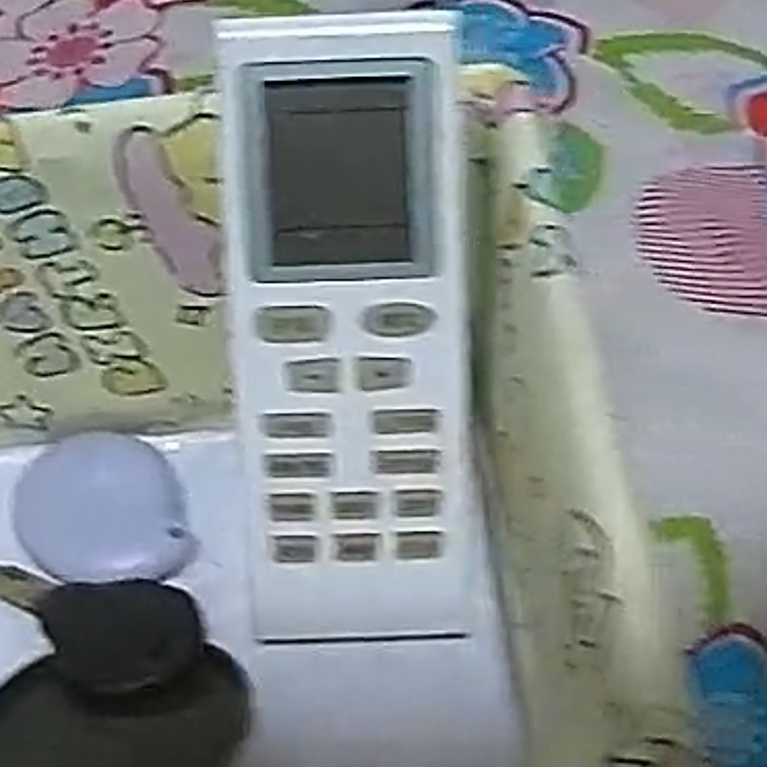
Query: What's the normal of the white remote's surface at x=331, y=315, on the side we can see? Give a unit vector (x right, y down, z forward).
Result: (-0.02, 0.24, -0.97)
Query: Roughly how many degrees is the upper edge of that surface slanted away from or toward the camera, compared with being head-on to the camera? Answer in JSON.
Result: {"direction": "toward", "degrees": 11}
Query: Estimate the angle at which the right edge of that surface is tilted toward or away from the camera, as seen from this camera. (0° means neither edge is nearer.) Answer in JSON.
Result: {"direction": "toward", "degrees": 4}
